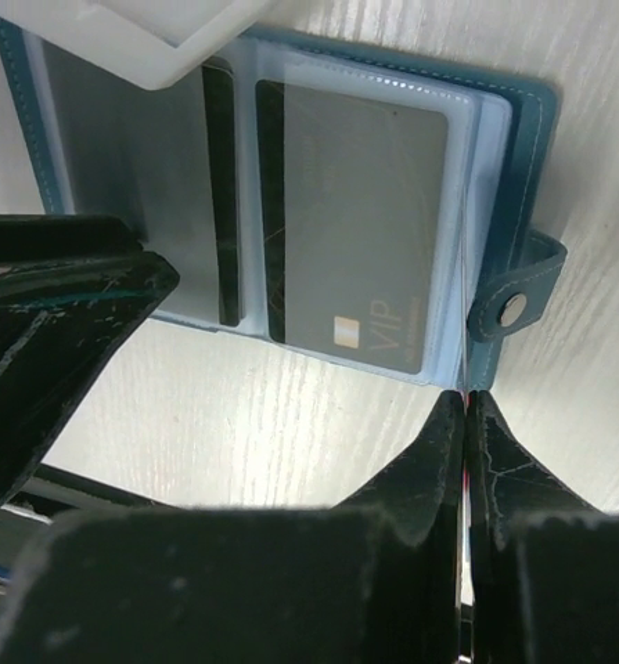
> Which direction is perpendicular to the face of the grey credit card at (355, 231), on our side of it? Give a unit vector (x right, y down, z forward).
(-0.38, 0.52, -0.77)
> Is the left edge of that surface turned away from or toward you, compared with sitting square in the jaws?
away from me
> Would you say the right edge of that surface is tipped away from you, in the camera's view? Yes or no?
no
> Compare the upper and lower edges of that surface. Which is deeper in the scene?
the lower edge
